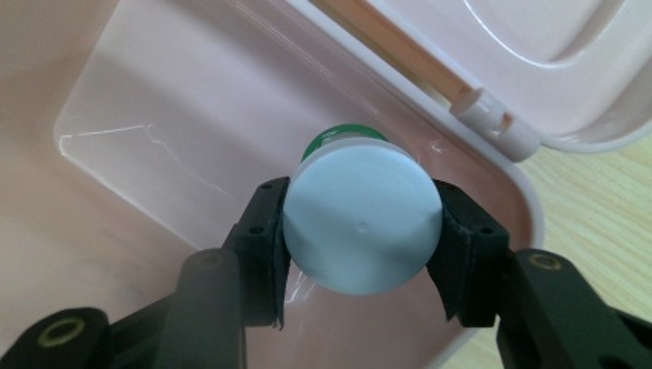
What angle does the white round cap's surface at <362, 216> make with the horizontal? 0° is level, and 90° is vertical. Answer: 4 degrees
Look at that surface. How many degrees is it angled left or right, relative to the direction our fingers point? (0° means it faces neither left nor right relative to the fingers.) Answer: 1 degree left
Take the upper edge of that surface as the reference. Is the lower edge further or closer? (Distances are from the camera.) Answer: further
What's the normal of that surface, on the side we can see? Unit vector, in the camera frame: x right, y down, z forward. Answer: [0.00, 0.18, -0.98]
